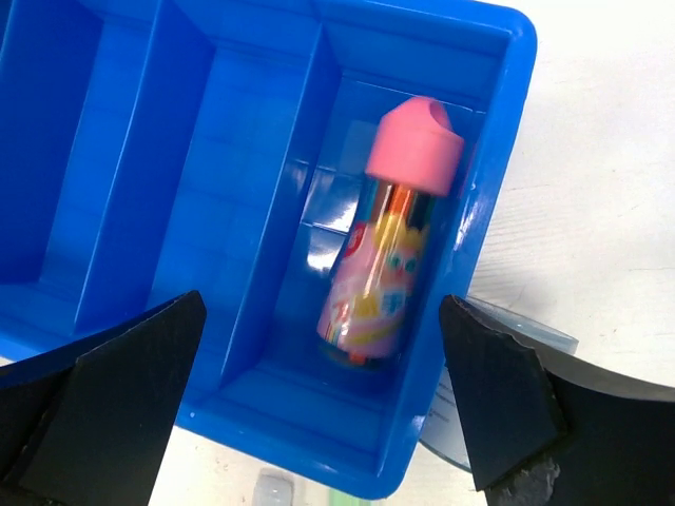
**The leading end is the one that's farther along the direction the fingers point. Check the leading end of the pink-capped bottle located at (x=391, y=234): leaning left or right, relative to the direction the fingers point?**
right

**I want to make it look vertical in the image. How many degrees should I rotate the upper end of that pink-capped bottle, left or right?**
turn it left by 18°

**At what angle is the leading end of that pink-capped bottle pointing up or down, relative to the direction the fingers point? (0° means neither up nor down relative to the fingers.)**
up by 37°

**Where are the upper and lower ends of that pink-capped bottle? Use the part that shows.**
(x=436, y=101) and (x=349, y=361)

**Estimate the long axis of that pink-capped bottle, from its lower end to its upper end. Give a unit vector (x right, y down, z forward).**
(0.32, -0.95, 0.05)

